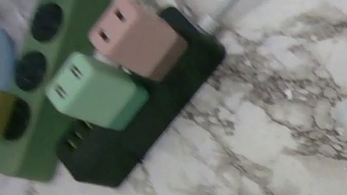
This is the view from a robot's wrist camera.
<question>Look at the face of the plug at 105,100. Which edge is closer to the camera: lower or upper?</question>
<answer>The upper edge</answer>
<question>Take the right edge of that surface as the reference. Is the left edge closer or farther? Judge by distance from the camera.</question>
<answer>Closer</answer>
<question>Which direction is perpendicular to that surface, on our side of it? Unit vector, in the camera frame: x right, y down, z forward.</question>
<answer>x=0.42, y=0.54, z=-0.73</answer>
